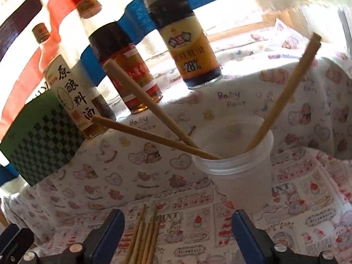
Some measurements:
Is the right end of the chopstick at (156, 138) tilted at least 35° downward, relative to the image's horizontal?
No.
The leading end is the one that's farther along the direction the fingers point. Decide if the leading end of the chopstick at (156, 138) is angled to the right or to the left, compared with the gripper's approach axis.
Right.
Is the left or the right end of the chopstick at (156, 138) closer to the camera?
Left.
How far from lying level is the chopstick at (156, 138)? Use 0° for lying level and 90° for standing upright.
51°.
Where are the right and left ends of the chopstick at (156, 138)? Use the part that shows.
(220, 160) and (91, 118)
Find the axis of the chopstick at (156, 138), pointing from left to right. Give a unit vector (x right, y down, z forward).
(0.86, 0.32, 0.41)
